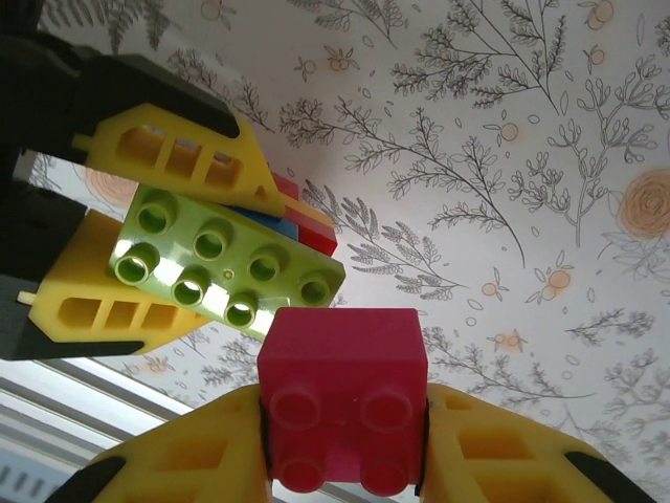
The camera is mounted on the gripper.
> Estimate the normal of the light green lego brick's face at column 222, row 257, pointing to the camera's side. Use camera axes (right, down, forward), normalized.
(0.10, 0.27, -0.96)
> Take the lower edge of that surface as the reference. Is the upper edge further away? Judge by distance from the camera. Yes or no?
no
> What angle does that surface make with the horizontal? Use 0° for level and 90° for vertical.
4 degrees
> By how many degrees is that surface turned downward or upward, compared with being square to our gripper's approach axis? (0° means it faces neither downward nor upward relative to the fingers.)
9 degrees up
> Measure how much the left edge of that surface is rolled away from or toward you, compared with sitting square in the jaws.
6 degrees toward
